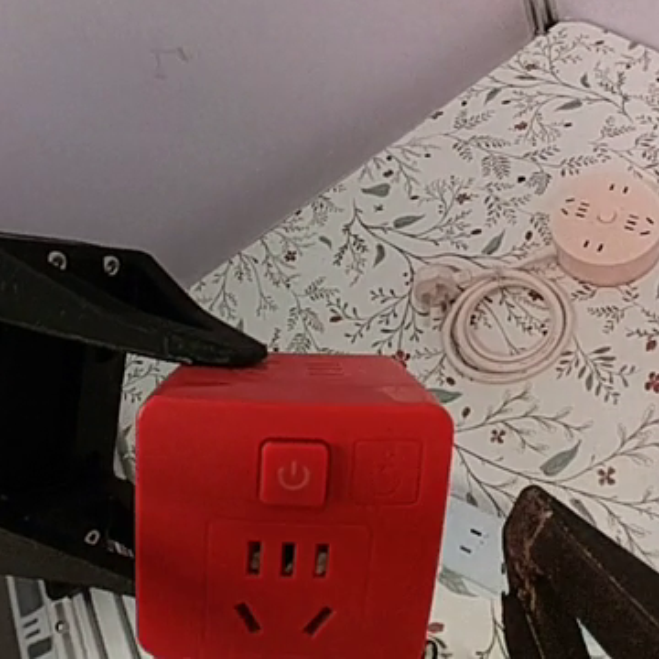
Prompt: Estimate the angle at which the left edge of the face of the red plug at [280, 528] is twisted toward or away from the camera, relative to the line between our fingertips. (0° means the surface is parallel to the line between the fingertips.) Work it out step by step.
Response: Normal (right, down, forward): (0.08, 0.11, -0.99)
Line between the fingertips: (0.99, -0.04, 0.15)
Result: 4° away

